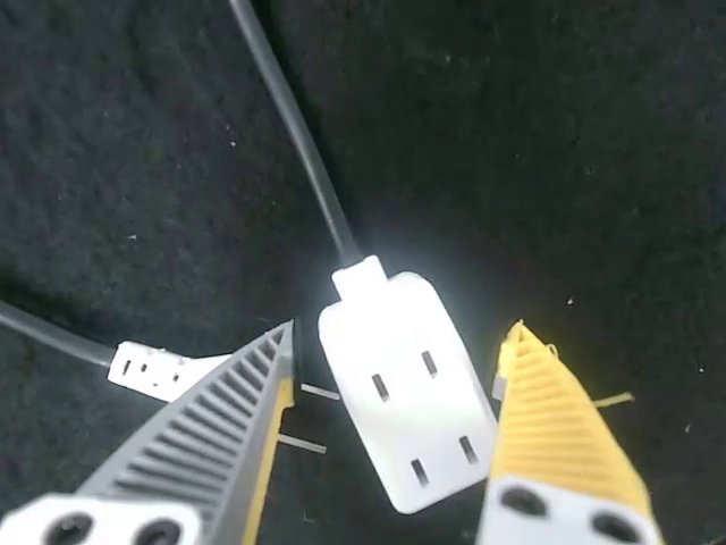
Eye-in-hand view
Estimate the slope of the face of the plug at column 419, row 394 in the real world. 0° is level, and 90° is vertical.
10 degrees.
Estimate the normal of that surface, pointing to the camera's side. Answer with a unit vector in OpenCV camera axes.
(-0.02, 0.01, -1.00)
